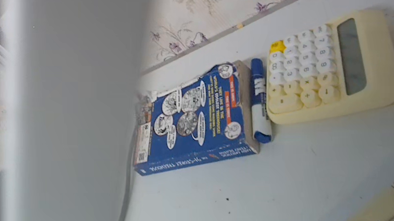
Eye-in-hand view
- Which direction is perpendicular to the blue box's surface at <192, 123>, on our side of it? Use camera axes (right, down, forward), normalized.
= (-0.62, -0.46, -0.64)
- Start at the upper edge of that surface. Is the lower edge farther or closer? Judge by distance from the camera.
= Closer
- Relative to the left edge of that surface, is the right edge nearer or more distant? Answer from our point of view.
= Nearer
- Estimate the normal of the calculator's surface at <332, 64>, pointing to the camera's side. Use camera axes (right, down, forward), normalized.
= (-0.59, -0.54, -0.60)
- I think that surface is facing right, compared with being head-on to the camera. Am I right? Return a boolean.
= False
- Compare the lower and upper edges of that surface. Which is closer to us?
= Lower
